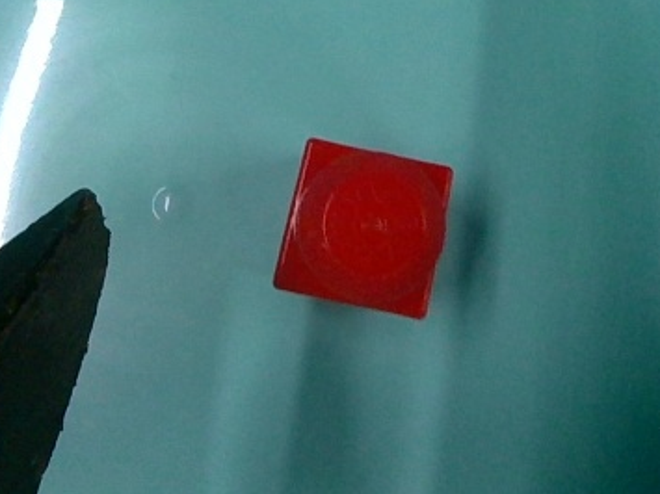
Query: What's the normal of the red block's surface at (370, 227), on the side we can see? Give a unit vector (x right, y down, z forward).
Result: x=-0.06, y=0.10, z=-0.99
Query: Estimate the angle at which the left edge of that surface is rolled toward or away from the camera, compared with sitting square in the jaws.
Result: 2° away
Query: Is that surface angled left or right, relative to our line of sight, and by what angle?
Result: 0°
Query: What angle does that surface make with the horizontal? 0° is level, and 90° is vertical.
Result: 7°
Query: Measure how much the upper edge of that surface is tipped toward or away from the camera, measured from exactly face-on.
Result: 4° toward
